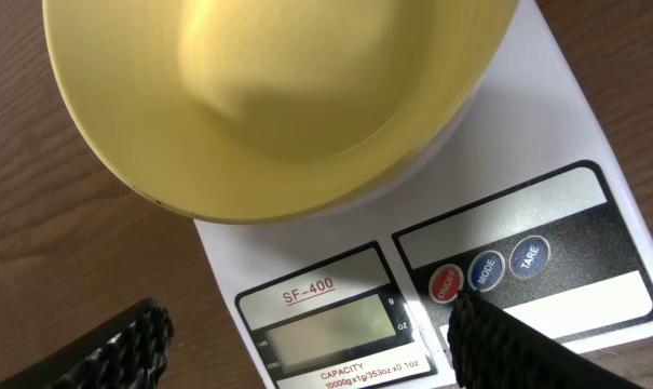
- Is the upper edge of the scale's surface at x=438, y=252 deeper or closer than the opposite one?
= closer
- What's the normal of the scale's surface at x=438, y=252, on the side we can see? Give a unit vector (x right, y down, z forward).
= x=-0.23, y=0.09, z=-0.97
